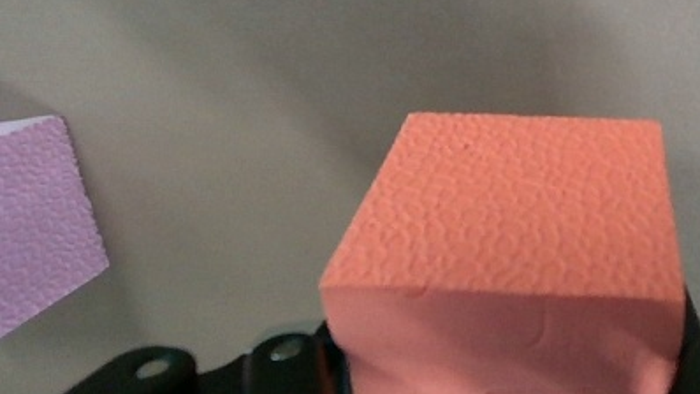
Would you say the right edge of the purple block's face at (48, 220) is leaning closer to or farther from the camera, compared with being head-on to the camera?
farther
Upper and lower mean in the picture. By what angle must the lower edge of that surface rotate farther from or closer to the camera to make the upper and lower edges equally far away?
turn it 8 degrees farther from the camera
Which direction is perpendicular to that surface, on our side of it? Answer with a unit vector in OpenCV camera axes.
x=0.92, y=-0.13, z=-0.37
